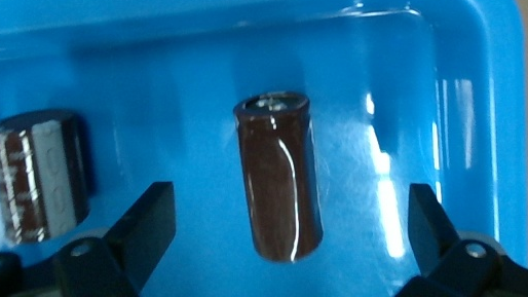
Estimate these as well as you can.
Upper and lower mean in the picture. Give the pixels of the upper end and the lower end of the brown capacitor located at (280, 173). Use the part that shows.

(273, 92) and (287, 263)

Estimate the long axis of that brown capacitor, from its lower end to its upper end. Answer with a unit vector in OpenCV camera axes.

x=-0.10, y=-0.92, z=-0.37

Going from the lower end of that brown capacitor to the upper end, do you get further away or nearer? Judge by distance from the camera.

Nearer.

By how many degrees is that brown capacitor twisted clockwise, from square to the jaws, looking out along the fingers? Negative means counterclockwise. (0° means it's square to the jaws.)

-2

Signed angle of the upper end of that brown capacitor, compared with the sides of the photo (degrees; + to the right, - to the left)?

-5

